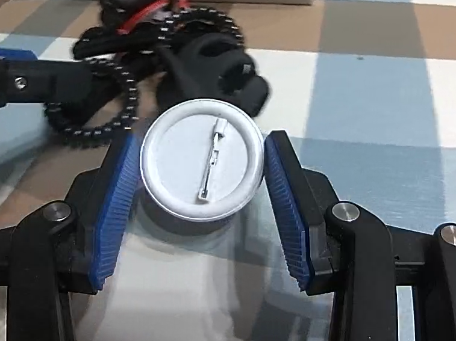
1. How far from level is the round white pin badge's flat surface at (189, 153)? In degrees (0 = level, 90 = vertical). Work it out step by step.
Normal (right, down, forward): x=-0.07, y=-0.22, z=-0.97
Up: x=-0.12, y=-0.57, z=-0.81
Result: 22 deg
